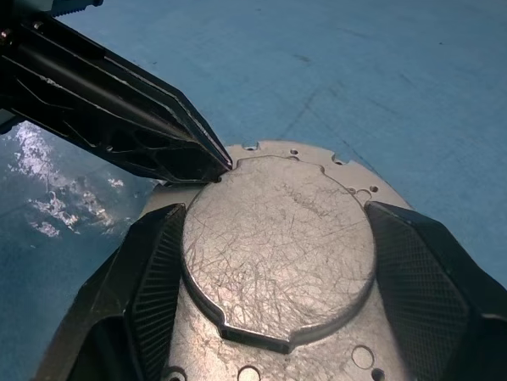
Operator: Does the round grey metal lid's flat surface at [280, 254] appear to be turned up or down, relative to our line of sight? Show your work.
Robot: Normal (right, down, forward): [0.03, -0.63, -0.78]
Result: Up.
